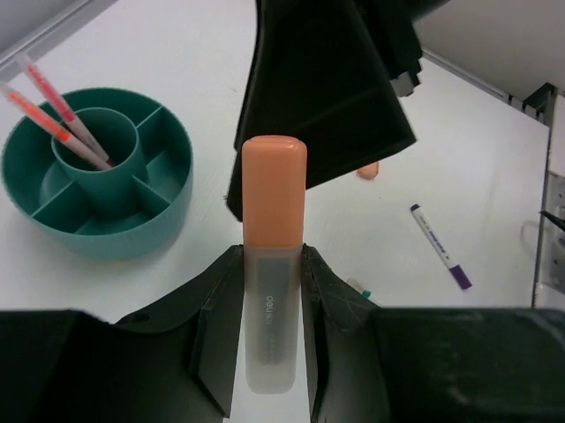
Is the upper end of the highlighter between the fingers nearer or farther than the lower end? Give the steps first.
Ends: upper 277,136; lower 270,393
Axis, lower to upper (right, down, forward): (0.03, -0.95, -0.32)
Result: nearer
